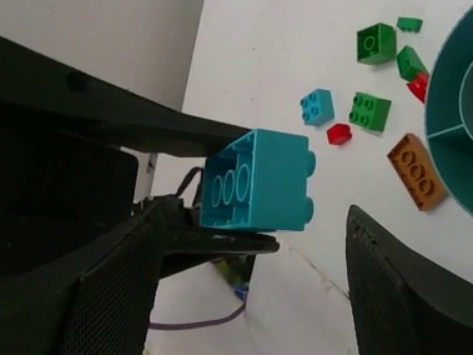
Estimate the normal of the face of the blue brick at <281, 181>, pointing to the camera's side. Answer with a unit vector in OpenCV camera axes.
x=0.24, y=-0.12, z=-0.96

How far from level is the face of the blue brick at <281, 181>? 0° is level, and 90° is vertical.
74 deg

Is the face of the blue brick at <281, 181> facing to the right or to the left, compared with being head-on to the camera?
to the right

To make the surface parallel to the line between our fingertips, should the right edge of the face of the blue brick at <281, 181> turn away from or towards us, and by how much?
turn it towards us by 18 deg

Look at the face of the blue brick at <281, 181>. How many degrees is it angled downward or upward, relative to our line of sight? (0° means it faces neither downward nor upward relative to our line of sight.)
upward by 7 deg

